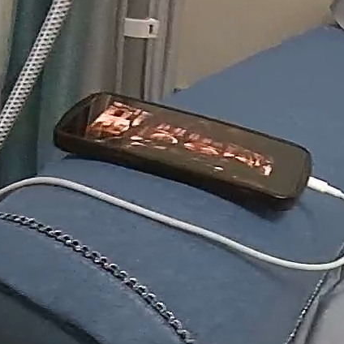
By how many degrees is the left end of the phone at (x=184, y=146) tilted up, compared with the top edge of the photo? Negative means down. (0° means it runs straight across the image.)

15

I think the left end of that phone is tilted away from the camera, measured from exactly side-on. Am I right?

Yes

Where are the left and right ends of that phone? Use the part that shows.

(x=58, y=116) and (x=308, y=182)

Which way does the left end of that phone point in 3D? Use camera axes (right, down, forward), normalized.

[-0.95, -0.27, 0.17]

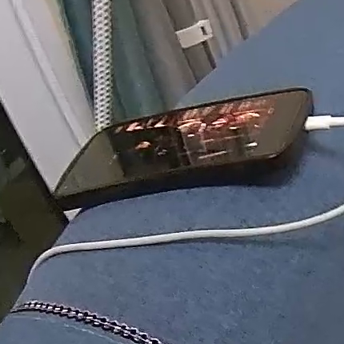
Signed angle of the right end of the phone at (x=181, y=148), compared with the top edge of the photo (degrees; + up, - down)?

13

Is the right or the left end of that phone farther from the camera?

The left end

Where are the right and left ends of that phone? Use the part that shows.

(x=314, y=122) and (x=52, y=184)

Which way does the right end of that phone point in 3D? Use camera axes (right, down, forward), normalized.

[0.89, -0.16, -0.43]

